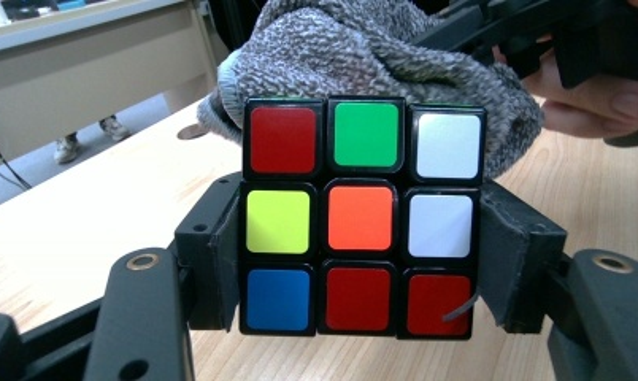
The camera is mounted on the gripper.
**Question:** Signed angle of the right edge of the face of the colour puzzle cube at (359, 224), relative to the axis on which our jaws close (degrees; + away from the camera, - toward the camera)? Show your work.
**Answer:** Normal (right, down, forward): x=-0.05, y=0.06, z=-1.00
Line between the fingertips: x=1.00, y=0.00, z=0.01
Result: -3

